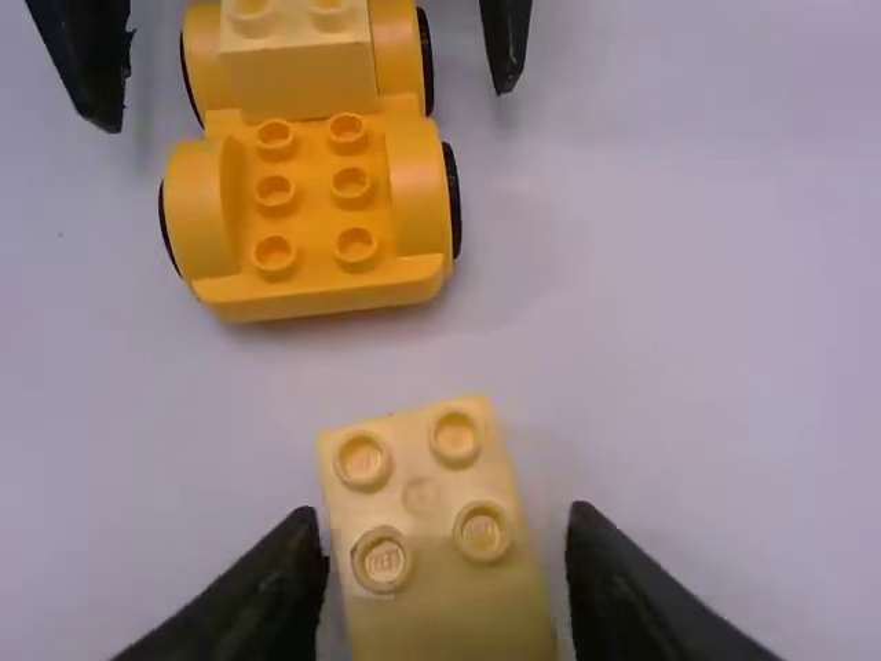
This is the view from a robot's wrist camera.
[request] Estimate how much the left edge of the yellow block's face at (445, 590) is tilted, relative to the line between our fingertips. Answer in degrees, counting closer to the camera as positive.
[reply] 3
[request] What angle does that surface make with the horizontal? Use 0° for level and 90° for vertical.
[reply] 2°.
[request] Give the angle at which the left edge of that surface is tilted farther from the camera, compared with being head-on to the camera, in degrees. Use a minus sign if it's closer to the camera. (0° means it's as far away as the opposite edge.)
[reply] -3
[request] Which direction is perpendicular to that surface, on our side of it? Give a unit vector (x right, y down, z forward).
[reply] [0.04, -0.43, -0.90]
